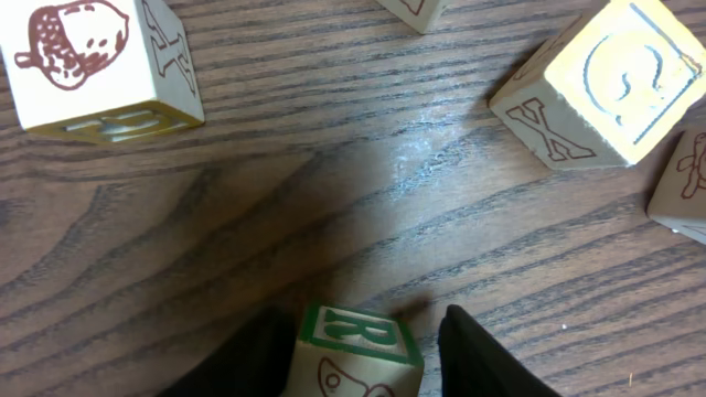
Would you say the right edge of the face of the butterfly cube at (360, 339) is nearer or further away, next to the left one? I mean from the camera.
further away
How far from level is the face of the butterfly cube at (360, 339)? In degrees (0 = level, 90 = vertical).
90 degrees
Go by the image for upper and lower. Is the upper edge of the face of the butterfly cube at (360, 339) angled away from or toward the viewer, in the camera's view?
away from the viewer
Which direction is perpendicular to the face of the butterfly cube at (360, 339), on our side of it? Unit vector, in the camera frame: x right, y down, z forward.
[0.21, -0.98, -0.02]
